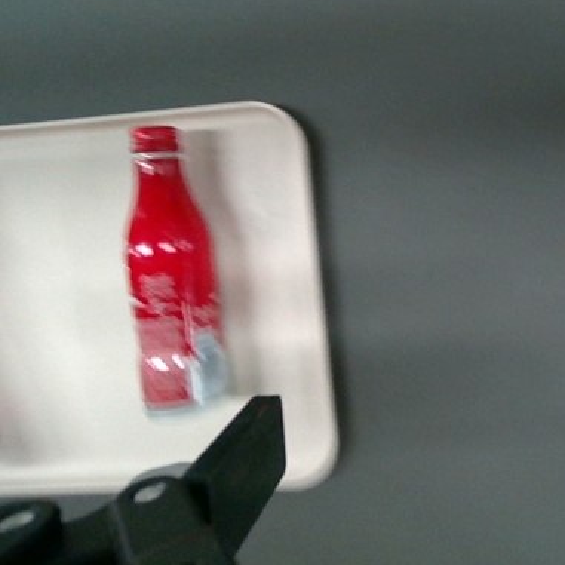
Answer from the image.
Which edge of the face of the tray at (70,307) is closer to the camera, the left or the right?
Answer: Right
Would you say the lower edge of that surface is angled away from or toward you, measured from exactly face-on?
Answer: Away
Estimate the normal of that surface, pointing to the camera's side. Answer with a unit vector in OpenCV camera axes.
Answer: [-0.38, 0.20, -0.90]
